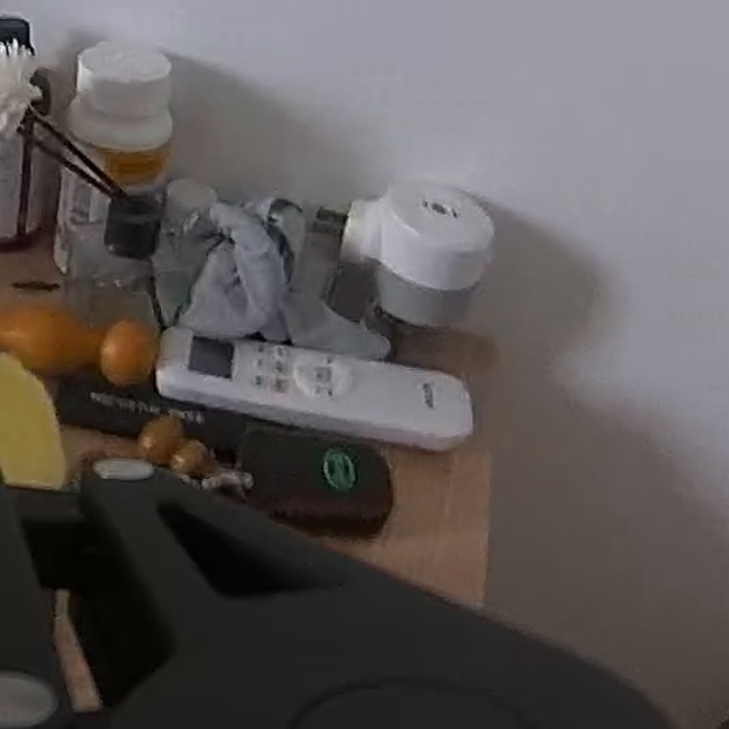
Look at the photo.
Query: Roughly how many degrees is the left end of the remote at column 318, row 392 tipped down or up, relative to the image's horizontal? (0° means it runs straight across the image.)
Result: up by 11 degrees
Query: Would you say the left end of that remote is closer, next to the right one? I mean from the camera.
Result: yes
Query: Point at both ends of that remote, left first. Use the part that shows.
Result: column 158, row 360 and column 476, row 422
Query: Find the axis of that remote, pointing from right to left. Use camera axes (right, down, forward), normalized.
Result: [-0.95, -0.19, -0.25]
